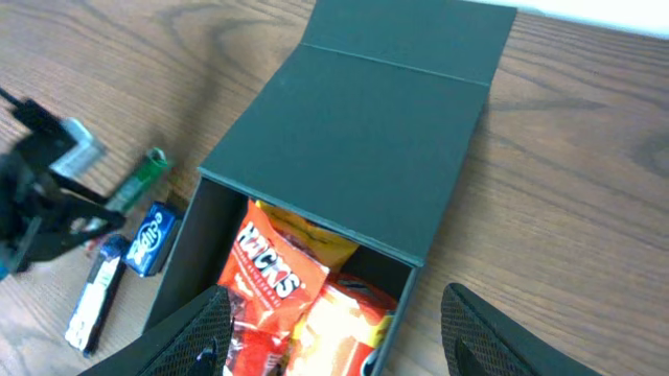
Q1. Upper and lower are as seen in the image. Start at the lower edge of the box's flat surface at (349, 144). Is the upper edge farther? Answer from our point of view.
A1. Yes

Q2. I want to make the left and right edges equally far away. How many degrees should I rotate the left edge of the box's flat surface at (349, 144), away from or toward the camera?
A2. Turn it toward the camera by 5 degrees

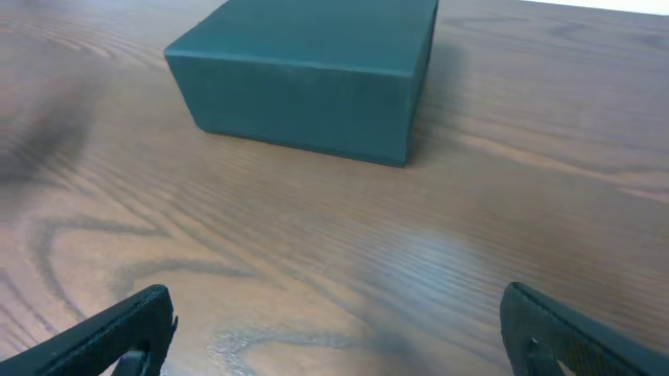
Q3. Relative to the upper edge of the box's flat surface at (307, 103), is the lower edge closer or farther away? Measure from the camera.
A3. Farther away

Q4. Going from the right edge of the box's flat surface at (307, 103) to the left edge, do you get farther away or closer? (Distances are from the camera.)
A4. Farther away

